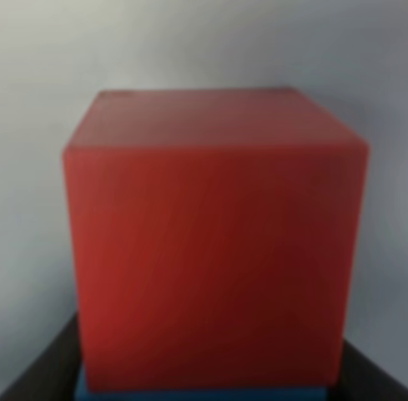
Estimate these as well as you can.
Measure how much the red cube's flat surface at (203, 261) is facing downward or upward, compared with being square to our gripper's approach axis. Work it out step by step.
Normal (right, down, forward): [0.09, 0.42, -0.91]
Fingers: [-0.07, -0.38, 0.92]
Result: 2° down.
